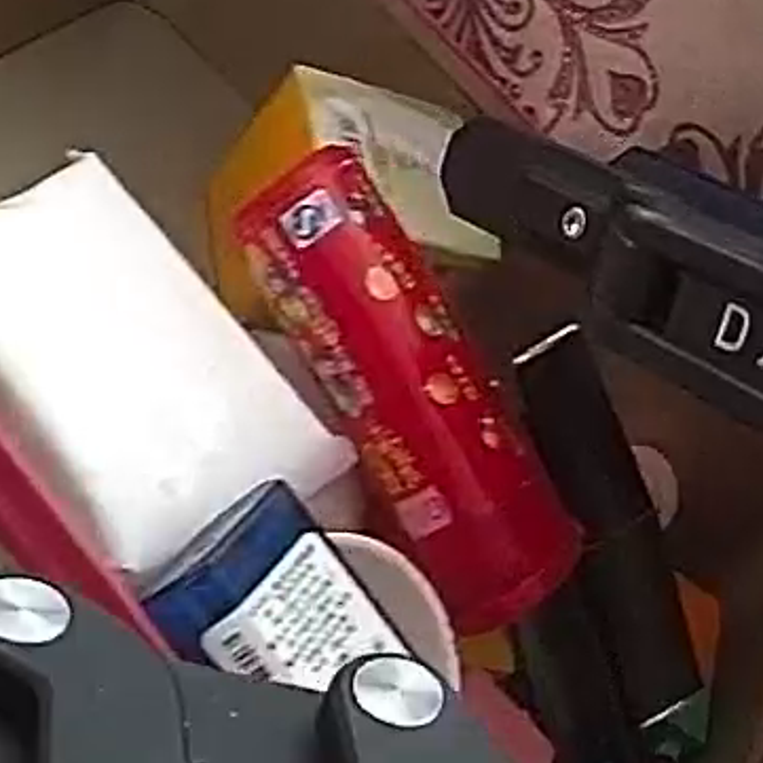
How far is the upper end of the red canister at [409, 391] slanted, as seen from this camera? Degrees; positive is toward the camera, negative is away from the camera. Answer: 0
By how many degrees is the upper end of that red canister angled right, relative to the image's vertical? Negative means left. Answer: -27
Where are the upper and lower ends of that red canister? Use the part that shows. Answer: [286, 169] and [516, 618]
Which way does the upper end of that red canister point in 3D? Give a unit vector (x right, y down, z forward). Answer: x=-0.51, y=-0.86, z=0.02
